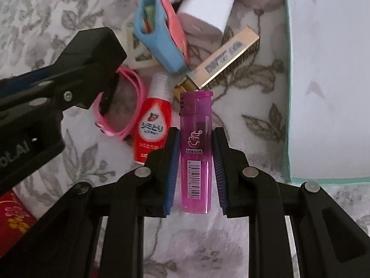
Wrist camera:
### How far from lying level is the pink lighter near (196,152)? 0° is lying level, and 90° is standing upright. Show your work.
Ends: lower (197,213); upper (195,90)
Axis, upper to lower (right, down, forward): [0.01, 1.00, 0.00]
Up: [-0.27, -0.05, -0.96]
Result: 3 degrees

